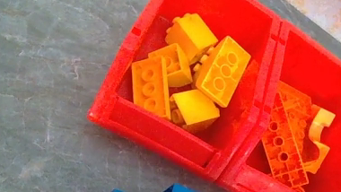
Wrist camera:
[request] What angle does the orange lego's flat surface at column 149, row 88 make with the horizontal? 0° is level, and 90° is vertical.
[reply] 33 deg
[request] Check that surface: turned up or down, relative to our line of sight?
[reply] Up
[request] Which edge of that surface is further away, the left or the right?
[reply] The left edge
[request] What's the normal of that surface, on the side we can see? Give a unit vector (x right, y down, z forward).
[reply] [-0.17, -0.47, -0.86]
